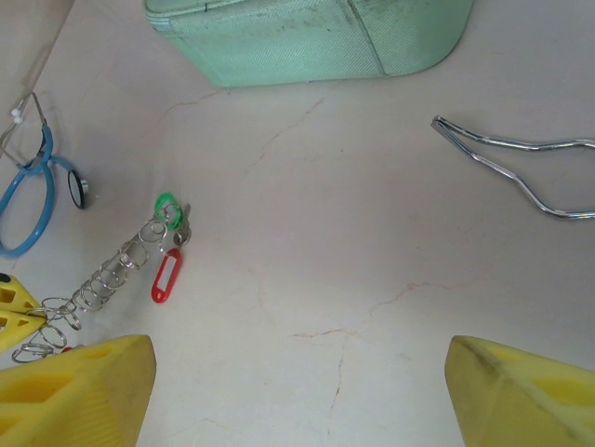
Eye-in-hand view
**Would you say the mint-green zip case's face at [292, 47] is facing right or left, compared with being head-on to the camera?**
left

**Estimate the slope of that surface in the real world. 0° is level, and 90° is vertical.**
89°

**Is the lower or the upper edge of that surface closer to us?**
the upper edge

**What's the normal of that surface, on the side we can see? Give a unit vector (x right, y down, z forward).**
(-0.30, 0.93, -0.21)

